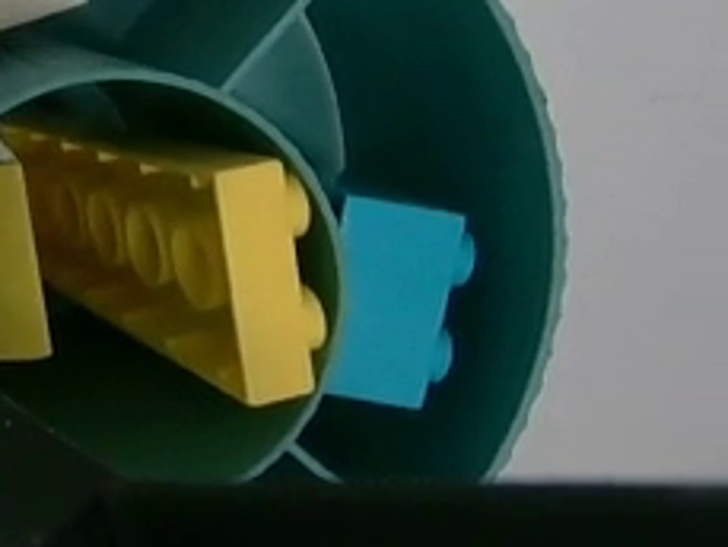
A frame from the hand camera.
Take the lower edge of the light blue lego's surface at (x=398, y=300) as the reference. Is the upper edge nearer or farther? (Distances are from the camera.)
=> nearer
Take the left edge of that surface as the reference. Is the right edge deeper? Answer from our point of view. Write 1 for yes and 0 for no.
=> 1
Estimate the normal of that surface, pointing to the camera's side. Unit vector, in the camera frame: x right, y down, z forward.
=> [0.46, 0.35, -0.82]
